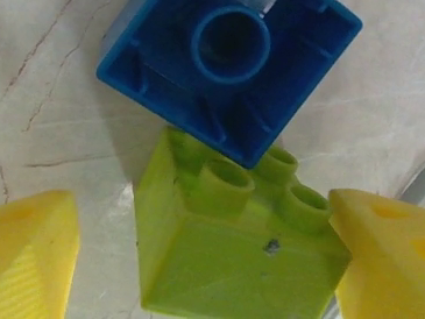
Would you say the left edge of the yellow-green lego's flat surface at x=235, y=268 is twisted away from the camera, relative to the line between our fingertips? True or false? False
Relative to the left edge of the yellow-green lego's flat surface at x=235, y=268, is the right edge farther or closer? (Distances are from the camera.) Farther
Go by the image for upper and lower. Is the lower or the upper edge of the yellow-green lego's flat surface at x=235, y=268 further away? The lower edge
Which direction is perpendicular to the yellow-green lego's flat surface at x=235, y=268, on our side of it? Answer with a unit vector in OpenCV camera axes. x=0.19, y=0.45, z=-0.87
